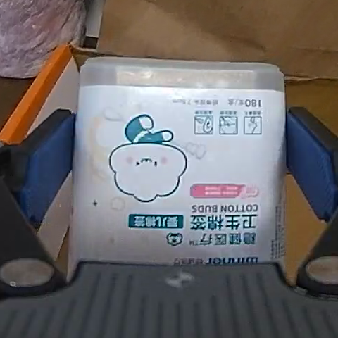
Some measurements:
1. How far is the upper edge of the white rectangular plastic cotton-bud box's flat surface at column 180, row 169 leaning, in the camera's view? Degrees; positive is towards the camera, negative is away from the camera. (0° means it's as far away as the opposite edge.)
6
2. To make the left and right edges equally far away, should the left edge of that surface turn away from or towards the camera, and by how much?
Turn it away from the camera by 2 degrees.
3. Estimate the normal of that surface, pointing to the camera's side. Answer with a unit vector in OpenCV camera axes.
(0.01, 0.11, -0.99)
